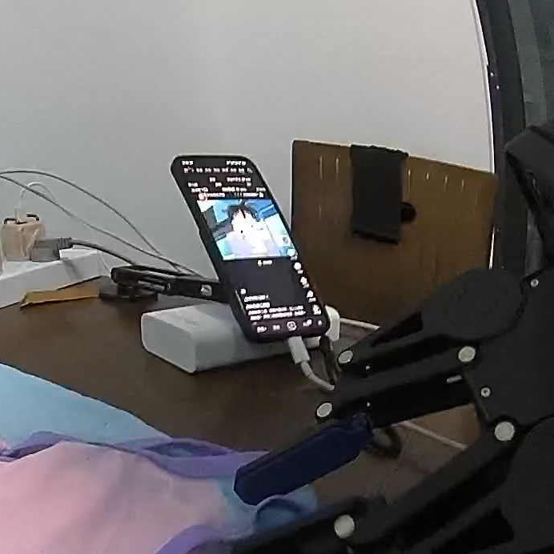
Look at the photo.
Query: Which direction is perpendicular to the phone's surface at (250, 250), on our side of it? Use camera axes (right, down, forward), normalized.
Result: x=0.48, y=-0.48, z=-0.73
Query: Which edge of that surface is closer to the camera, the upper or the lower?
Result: The lower edge
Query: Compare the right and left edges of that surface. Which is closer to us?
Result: The left edge
